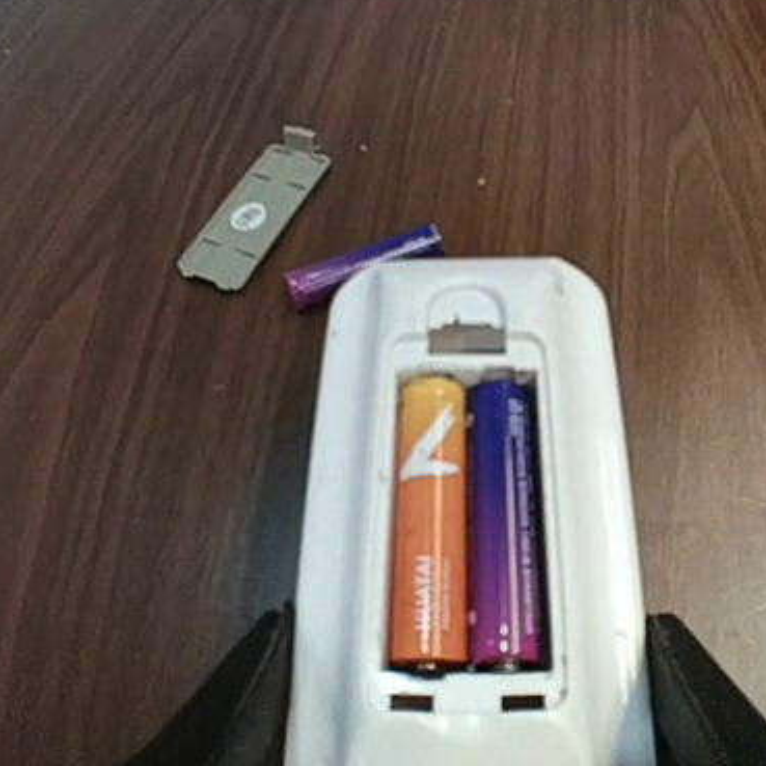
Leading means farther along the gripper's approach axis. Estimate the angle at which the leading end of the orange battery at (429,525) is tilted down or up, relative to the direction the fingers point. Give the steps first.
Ends: upper (435,378); lower (423,671)
Axis, lower to upper (right, down, forward): x=0.08, y=-0.85, z=0.52
Fingers: x=0.11, y=-0.53, z=0.84
Result: 26 deg up.
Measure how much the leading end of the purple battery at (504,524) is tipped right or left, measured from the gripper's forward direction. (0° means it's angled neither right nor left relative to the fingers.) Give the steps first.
Ends: upper (500,378); lower (507,669)
Axis, lower to upper (right, down, forward): x=0.07, y=-0.85, z=0.52
Fingers: x=0.11, y=-0.53, z=0.84
Result: 0 deg.
